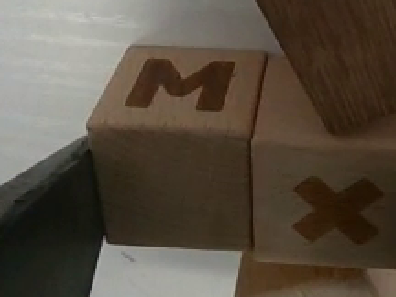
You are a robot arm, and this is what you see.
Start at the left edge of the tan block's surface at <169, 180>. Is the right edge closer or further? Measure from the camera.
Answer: Closer.
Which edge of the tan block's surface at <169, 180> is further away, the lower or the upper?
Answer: The lower edge.
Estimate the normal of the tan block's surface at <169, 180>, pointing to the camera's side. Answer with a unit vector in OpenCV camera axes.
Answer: [-0.21, 0.56, -0.80]
